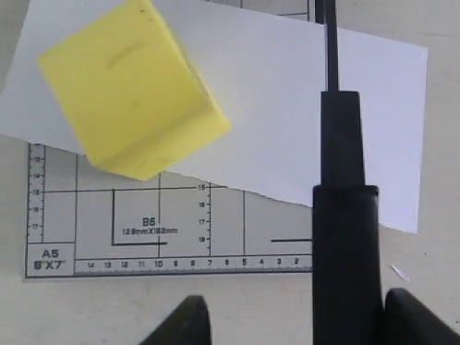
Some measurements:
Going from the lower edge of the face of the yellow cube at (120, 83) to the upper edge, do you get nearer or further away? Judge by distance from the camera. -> further away
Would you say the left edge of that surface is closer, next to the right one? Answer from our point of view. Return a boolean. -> false
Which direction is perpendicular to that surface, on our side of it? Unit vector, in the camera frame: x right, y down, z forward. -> x=-0.24, y=-0.12, z=-0.96
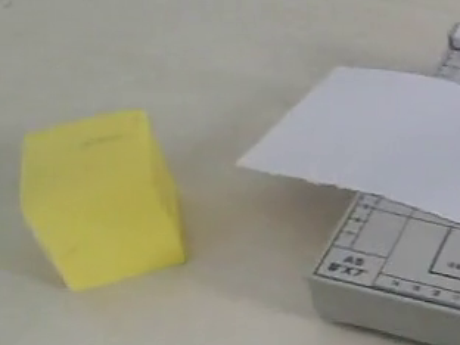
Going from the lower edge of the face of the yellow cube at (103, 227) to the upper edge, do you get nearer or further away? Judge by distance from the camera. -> nearer
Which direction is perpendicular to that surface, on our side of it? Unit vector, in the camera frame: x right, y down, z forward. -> x=0.20, y=0.62, z=-0.76
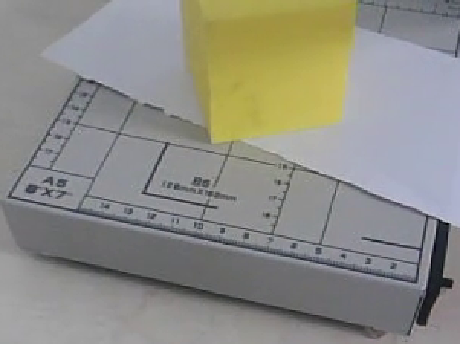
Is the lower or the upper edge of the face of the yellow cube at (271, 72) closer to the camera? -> the upper edge
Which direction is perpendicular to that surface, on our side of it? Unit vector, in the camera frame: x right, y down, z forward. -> x=0.23, y=0.67, z=-0.70
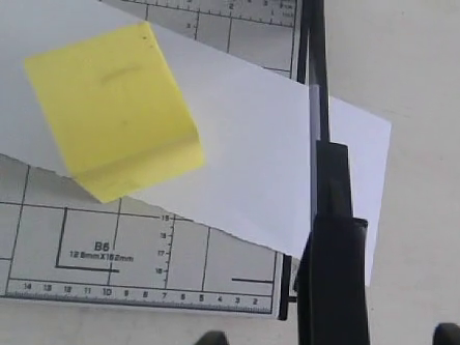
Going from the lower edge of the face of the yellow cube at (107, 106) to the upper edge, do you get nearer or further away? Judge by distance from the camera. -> further away
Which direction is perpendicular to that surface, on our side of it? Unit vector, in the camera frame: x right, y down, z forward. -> x=-0.02, y=-0.26, z=-0.96
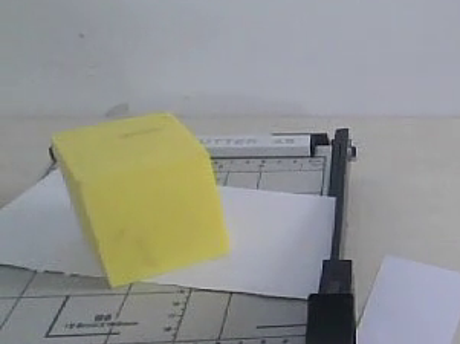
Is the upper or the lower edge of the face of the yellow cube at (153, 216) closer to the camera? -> the upper edge
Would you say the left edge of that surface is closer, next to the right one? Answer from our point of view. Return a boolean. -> true
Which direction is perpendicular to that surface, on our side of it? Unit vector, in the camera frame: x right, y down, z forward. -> x=0.35, y=0.38, z=-0.86
